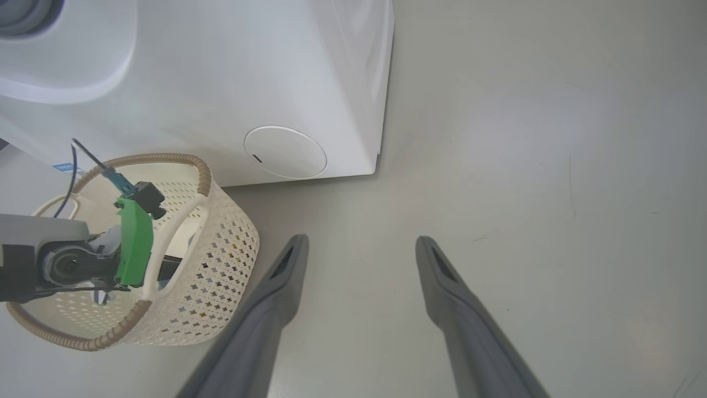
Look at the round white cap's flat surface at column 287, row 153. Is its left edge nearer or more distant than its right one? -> More distant
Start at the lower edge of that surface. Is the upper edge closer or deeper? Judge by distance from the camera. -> Closer
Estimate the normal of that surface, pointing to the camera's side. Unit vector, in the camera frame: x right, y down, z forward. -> x=-0.11, y=0.88, z=-0.46
